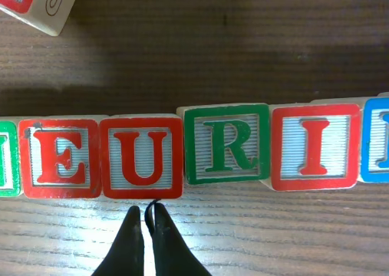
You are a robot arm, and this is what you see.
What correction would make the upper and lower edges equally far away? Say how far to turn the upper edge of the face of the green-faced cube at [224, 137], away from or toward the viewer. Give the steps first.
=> Normal (right, down, forward): x=0.16, y=0.13, z=-0.98
Result: turn it away from the viewer by 8 degrees
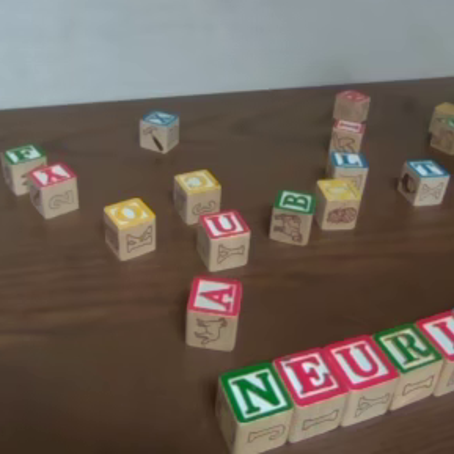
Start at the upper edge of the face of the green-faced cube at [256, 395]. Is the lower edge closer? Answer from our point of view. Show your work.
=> Normal (right, down, forward): x=0.05, y=-0.80, z=-0.60
Result: yes
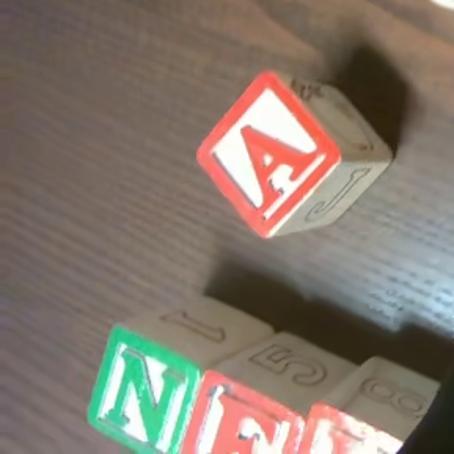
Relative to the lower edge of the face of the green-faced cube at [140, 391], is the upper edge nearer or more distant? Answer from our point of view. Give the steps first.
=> Normal (right, down, forward): x=-0.65, y=0.10, z=-0.75
Result: nearer
